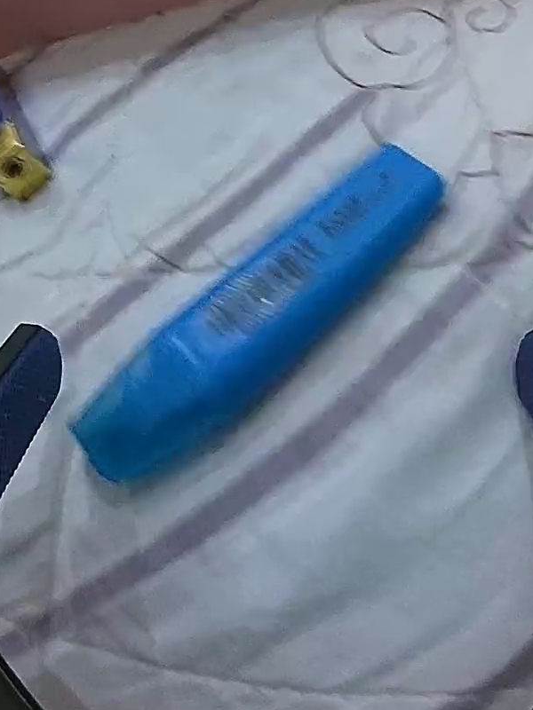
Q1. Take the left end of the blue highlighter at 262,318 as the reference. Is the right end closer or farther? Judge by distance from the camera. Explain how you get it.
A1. Ends: right 428,162; left 90,465
Axis, left to right (right, down, forward): x=0.73, y=-0.68, z=0.09
Result: Farther

